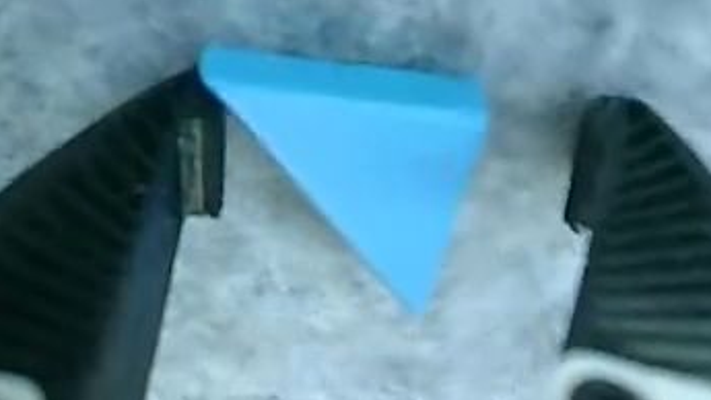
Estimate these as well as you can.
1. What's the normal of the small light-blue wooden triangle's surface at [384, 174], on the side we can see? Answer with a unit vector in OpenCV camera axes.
x=-0.02, y=0.73, z=-0.69
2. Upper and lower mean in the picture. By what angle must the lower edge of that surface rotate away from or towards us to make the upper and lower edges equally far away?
turn it 45 deg towards us
